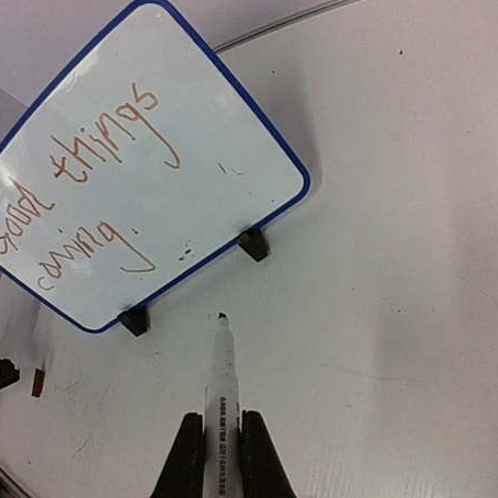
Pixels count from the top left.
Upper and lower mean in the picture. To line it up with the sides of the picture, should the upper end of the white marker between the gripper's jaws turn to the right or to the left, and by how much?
turn it to the left by 1°

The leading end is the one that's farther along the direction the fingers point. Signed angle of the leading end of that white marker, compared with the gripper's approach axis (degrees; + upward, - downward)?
-9

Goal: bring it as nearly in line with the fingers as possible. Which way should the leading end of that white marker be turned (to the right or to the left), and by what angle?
turn it to the left by 1°

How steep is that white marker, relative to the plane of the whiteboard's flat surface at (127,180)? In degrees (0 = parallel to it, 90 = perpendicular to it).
71°

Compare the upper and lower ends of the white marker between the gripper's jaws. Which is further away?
the upper end

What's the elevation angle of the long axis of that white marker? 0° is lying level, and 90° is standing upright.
35°

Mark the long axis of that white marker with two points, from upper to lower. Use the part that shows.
(224,314) and (221,497)

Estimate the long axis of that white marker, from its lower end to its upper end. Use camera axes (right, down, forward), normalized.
[-0.05, -0.32, 0.95]

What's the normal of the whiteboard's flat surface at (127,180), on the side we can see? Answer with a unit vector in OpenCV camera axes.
[0.11, 0.60, -0.79]

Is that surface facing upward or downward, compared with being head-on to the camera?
downward

